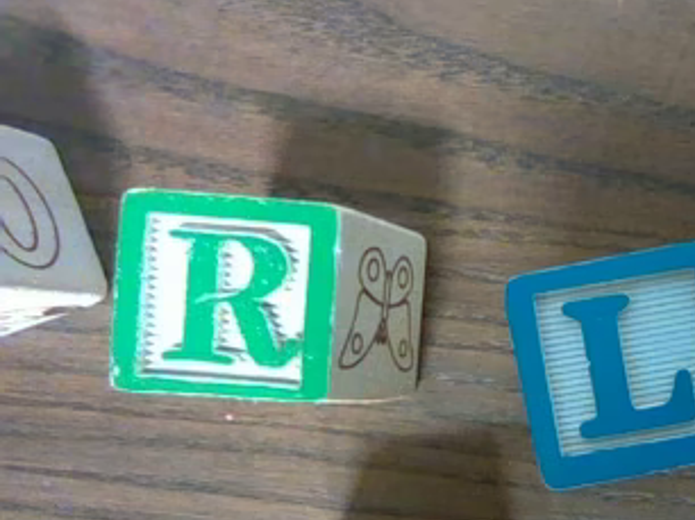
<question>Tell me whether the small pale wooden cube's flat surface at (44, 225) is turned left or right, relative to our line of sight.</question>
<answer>Right.</answer>
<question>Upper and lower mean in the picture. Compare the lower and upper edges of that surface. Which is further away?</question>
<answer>Upper.</answer>
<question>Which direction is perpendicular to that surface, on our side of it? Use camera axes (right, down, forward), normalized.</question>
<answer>(0.86, -0.33, -0.39)</answer>
